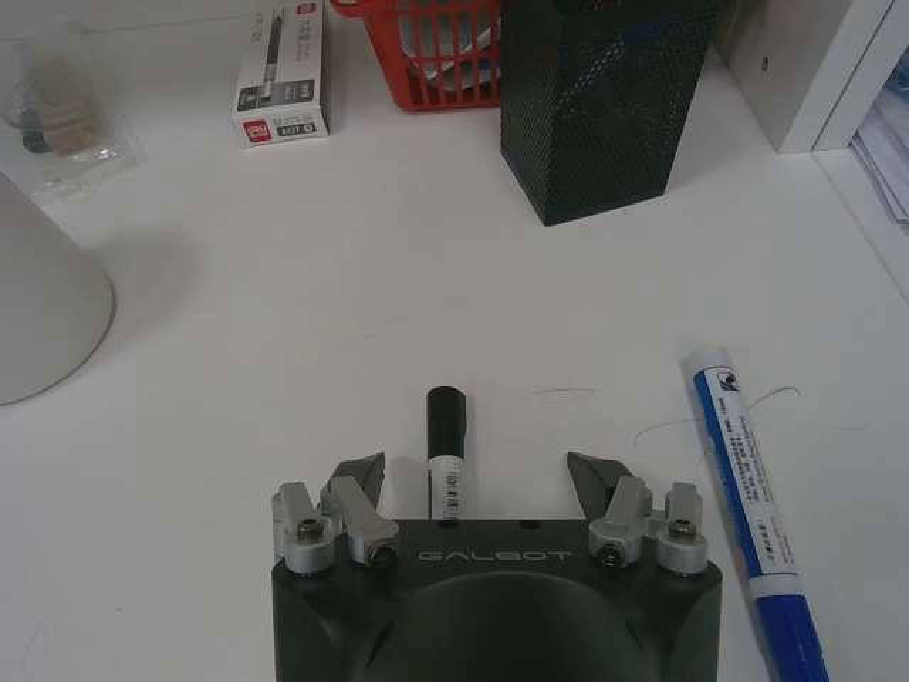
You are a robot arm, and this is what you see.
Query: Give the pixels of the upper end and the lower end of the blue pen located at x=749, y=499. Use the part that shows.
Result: x=705, y=348 and x=802, y=681
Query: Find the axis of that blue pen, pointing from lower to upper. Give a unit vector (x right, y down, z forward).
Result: x=-0.01, y=-0.84, z=0.54
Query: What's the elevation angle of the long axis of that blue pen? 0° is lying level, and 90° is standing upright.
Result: 1°.
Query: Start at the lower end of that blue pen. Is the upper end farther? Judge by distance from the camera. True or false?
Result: True.
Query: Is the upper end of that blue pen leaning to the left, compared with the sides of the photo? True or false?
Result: True.
